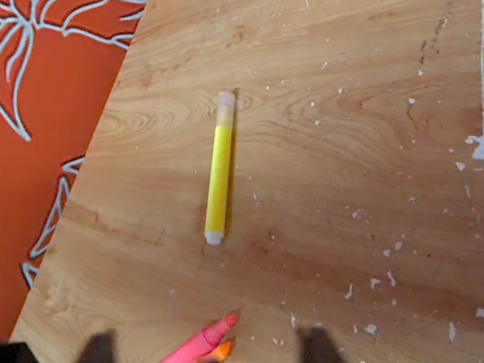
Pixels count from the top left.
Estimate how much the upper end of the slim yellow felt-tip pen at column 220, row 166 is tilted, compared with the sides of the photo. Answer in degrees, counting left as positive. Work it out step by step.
Ends: upper column 227, row 91; lower column 213, row 245
Result: -5

